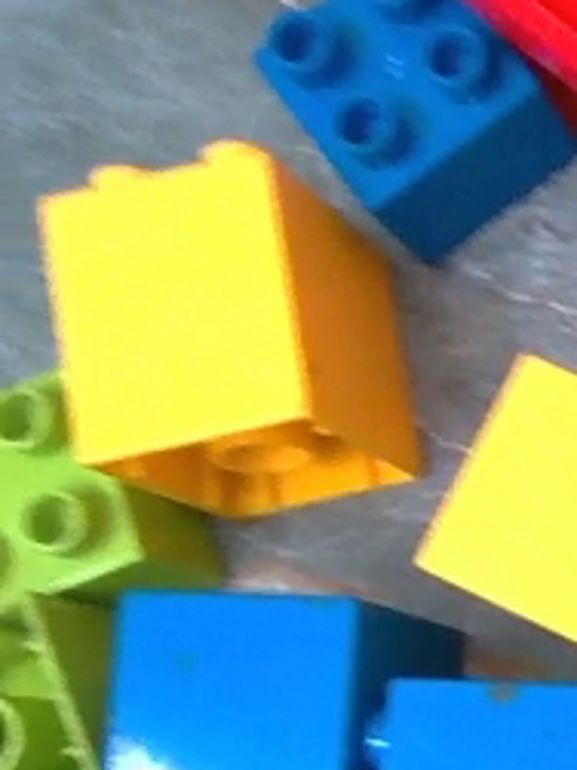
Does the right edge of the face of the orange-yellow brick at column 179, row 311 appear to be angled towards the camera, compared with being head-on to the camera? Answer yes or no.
Yes.
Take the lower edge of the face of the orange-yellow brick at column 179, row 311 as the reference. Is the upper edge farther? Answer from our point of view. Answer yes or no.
Yes.
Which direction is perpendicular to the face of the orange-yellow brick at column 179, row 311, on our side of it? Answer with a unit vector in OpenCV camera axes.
(-0.52, -0.31, -0.80)
